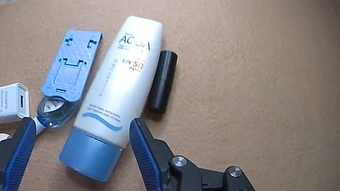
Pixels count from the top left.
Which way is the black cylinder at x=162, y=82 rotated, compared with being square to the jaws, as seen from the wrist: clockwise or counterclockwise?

clockwise

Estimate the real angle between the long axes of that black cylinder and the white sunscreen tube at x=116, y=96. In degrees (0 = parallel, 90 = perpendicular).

4°

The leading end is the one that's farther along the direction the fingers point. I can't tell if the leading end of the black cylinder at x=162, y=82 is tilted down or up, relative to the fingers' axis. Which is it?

up

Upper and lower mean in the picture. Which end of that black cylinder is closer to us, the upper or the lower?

lower

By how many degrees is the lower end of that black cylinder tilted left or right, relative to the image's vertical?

left by 16°

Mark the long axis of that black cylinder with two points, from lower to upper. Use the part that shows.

x=153, y=112 and x=170, y=50

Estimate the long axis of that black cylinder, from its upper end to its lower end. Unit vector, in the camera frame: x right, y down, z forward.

[-0.26, 0.92, -0.29]

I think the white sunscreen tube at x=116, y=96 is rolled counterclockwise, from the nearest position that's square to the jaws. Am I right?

nope

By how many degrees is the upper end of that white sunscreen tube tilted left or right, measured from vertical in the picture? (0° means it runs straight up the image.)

right by 24°

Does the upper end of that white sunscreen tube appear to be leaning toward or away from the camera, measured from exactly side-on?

away

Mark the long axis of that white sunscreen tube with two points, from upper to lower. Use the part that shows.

x=148, y=17 and x=79, y=173

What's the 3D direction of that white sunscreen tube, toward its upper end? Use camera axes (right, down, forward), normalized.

[0.29, -0.89, 0.34]

